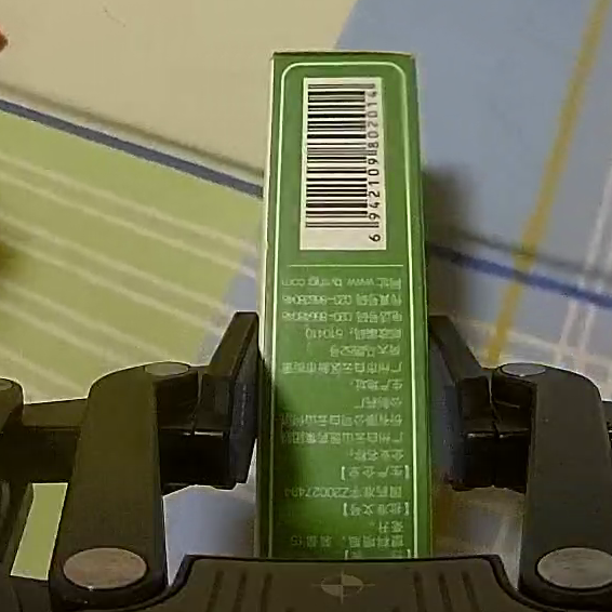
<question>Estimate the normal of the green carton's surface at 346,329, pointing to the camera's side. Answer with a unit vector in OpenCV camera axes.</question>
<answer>[-0.07, -0.27, -0.96]</answer>
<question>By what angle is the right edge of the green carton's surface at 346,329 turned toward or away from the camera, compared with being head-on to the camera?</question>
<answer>Toward by 1°.</answer>
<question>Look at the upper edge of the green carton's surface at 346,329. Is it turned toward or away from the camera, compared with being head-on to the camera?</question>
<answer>Away.</answer>
